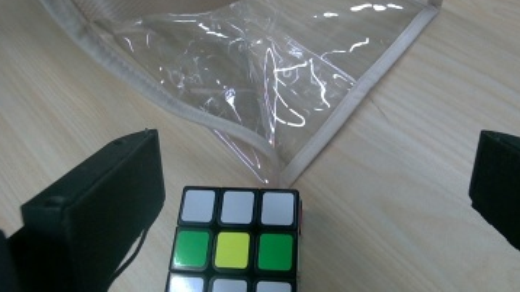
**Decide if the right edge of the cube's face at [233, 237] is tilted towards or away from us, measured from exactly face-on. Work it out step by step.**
Normal (right, down, forward): [-0.15, -0.34, -0.93]
Result: towards

